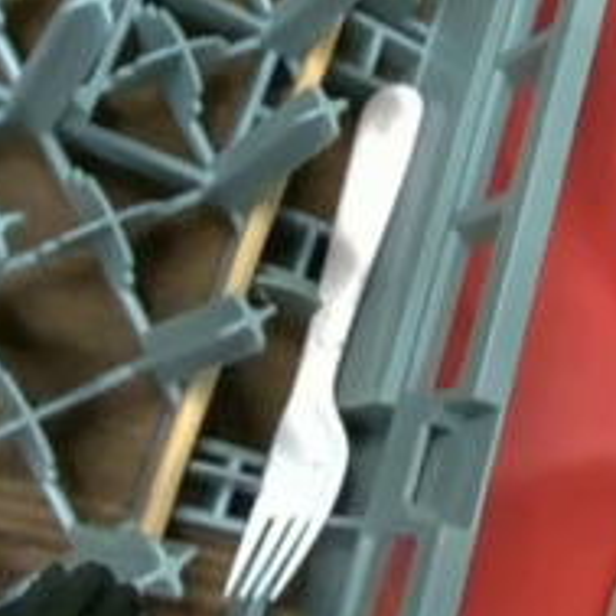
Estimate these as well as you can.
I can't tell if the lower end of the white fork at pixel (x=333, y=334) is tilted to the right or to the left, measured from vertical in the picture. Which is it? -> to the left
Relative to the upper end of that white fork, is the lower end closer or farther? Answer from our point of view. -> closer
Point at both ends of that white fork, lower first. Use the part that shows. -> (x=269, y=602) and (x=393, y=82)
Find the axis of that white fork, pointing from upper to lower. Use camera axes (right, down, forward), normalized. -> [-0.21, 0.92, -0.34]
